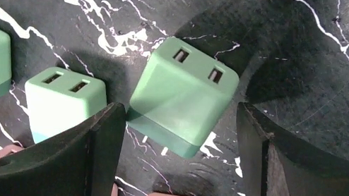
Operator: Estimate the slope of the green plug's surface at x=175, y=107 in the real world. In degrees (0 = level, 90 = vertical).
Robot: 5 degrees
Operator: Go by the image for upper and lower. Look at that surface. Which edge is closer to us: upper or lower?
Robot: The upper edge
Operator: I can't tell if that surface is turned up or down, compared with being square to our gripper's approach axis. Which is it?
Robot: Up
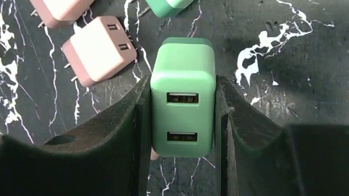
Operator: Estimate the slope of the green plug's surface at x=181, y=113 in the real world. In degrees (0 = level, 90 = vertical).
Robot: 25 degrees
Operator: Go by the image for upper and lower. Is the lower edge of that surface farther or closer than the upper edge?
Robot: Farther
